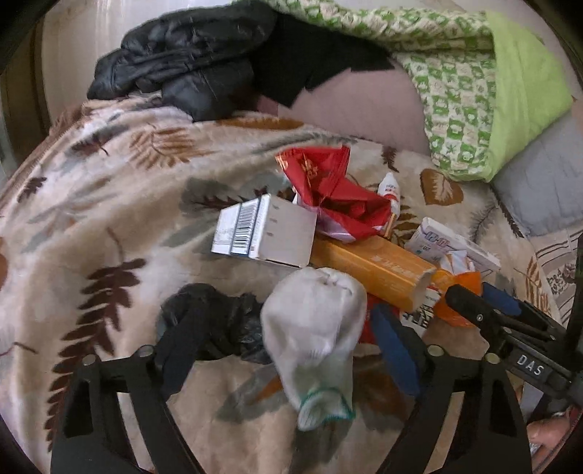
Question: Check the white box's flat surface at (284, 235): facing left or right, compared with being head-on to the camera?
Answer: Right

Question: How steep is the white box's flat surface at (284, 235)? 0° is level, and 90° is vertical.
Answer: 41 deg

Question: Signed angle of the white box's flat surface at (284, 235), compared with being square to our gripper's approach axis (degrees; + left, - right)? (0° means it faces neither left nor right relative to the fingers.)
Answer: -33

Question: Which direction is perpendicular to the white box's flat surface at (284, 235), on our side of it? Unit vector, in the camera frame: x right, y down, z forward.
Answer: [0.54, -0.04, -0.84]

